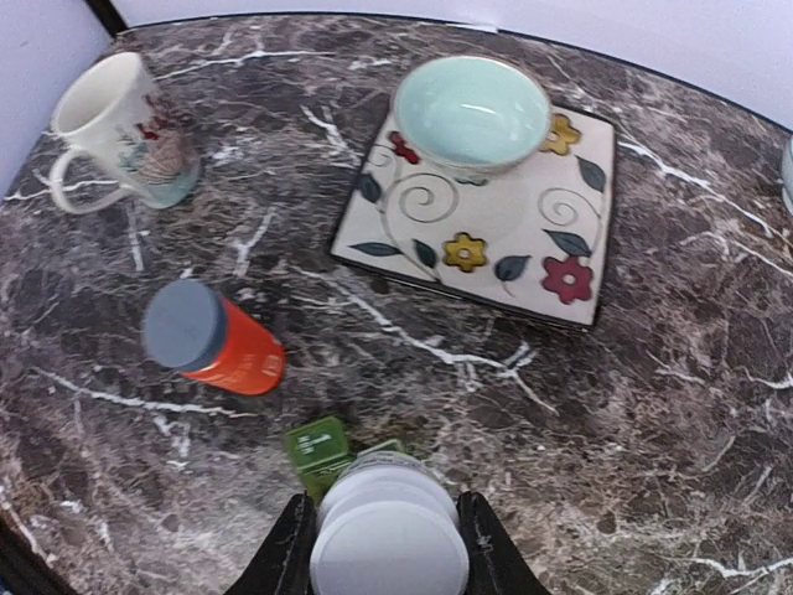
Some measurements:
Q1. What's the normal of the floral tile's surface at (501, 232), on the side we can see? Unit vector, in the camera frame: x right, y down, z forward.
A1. (-0.10, -0.35, -0.93)

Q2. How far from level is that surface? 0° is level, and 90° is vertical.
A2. 1 degree

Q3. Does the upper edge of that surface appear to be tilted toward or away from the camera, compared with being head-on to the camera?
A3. Away

